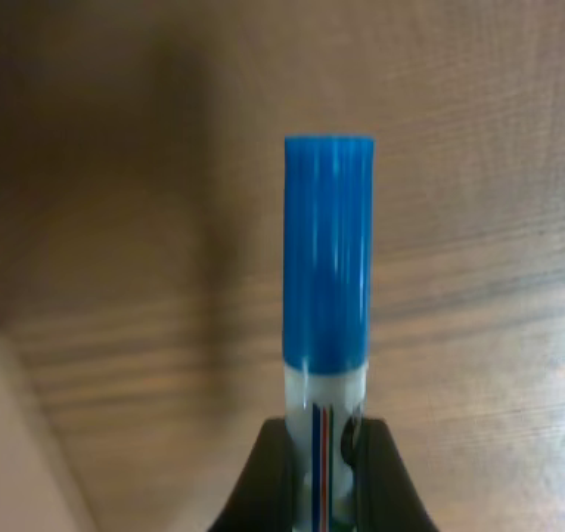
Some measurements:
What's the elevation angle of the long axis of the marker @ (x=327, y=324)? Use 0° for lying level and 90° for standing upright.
12°

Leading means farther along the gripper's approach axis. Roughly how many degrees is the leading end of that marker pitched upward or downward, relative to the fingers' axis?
upward by 69°

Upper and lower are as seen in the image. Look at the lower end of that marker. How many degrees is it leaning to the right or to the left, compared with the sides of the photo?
to the left by 2°

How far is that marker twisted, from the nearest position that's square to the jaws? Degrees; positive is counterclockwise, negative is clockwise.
-2

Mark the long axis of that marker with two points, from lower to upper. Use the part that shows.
(x=319, y=531) and (x=334, y=135)

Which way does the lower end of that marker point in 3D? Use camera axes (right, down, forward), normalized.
x=-0.03, y=1.00, z=0.07

